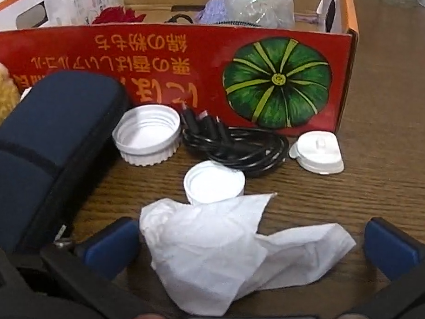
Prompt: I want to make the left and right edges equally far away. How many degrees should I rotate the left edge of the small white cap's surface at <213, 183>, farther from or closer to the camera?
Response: turn it 8° closer to the camera

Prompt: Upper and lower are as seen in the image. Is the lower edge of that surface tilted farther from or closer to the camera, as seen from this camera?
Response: closer

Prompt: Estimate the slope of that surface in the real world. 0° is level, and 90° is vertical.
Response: 2°

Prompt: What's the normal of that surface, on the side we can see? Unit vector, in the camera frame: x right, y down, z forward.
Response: [-0.10, -0.72, -0.69]

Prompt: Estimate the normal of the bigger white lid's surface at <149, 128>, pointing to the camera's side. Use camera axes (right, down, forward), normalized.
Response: [-0.11, -0.61, -0.79]

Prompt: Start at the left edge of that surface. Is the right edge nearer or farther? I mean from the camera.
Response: nearer

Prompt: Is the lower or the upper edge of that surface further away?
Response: upper

